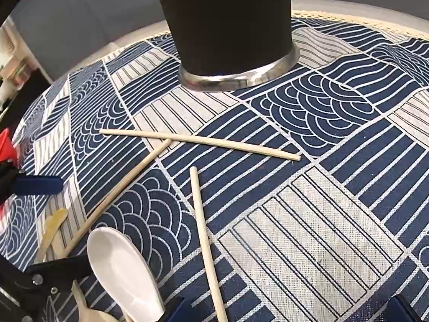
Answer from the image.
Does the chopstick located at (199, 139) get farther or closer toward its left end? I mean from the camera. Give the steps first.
Ends: left (99, 132); right (300, 158)
Axis, right to left (right, down, forward): x=-0.87, y=-0.18, z=0.46
Result: farther
